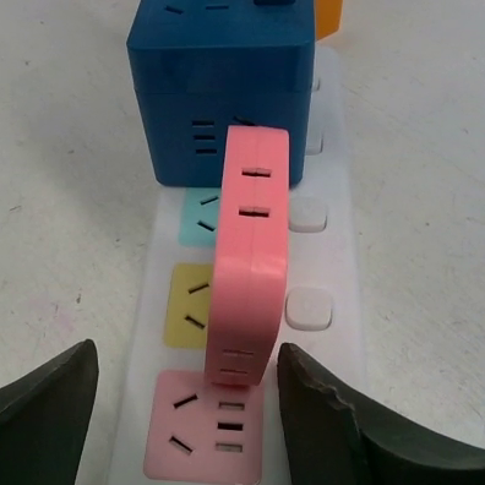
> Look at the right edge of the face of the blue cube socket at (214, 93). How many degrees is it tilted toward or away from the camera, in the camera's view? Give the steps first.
Normal (right, down, forward): x=-0.04, y=0.78, z=-0.62
Result: Toward by 5 degrees
